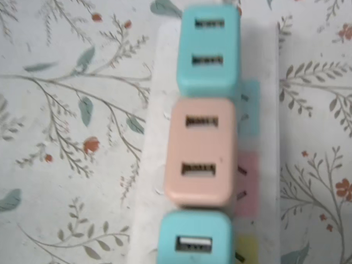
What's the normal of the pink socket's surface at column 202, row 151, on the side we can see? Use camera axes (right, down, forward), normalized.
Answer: (-0.22, -0.42, -0.88)
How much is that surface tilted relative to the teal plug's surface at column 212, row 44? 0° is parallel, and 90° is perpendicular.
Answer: 1°
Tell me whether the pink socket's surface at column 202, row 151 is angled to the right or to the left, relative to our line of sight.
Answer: left
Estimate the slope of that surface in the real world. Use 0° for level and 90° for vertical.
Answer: 1°
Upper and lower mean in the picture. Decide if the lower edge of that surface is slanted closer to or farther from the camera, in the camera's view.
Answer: closer
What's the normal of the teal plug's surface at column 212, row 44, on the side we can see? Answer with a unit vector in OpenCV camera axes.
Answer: (-0.23, -0.44, -0.87)
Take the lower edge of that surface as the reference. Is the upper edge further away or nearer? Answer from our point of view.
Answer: further away
